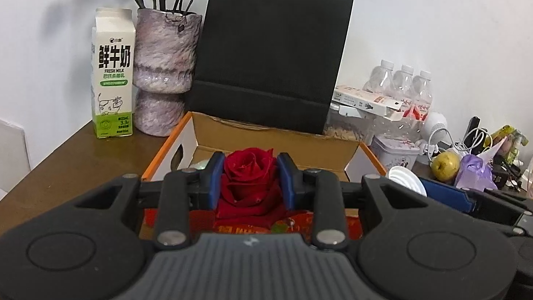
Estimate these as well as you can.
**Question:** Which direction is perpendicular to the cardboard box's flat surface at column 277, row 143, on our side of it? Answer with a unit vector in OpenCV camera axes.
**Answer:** [0.03, 0.45, -0.89]

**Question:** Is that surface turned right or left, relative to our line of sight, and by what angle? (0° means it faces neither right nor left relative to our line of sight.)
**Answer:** 4° right.

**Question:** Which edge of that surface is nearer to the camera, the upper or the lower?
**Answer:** The upper edge.

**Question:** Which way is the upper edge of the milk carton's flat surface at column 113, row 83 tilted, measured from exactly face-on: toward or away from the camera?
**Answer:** Toward the camera.

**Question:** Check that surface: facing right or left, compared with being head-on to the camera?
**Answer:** Right.

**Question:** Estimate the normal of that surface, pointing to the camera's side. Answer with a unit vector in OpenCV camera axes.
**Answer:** [0.65, 0.44, -0.62]

